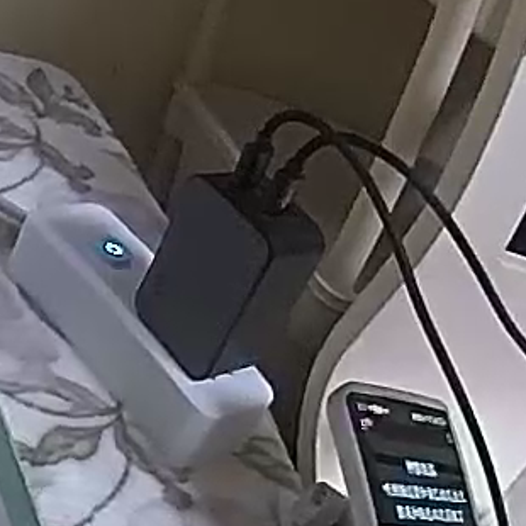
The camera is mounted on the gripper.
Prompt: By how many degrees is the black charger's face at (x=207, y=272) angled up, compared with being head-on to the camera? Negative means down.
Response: -11

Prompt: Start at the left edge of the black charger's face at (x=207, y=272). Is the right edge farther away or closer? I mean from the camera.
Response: Closer.

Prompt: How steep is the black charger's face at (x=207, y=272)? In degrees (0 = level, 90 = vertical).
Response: 89 degrees.

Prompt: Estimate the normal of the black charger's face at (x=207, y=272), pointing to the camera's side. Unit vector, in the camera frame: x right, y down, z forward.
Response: [-0.57, 0.14, -0.81]

